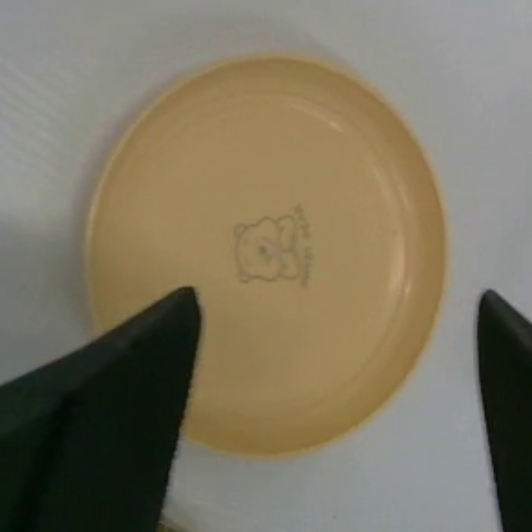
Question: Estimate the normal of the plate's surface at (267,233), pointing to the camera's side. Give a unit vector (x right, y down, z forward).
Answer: x=0.45, y=0.06, z=-0.89

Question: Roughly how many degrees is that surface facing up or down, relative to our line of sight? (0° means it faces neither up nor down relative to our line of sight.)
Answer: Down by 1°

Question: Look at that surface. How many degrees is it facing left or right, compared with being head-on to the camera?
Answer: Right by 27°

